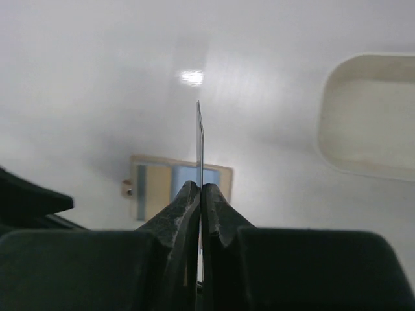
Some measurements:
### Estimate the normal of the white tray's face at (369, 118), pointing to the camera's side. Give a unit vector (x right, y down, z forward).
x=-0.35, y=0.13, z=-0.93

